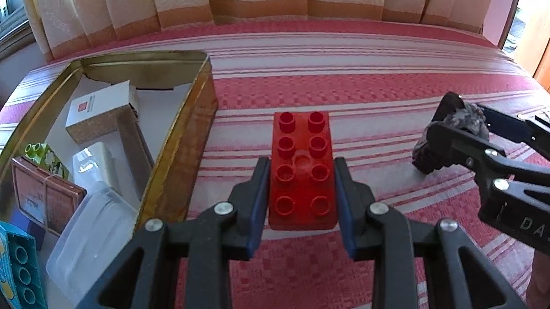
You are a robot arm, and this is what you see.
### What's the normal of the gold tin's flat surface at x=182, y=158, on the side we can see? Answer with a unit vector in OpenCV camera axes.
x=1.00, y=0.04, z=-0.04

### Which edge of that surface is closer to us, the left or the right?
the left edge

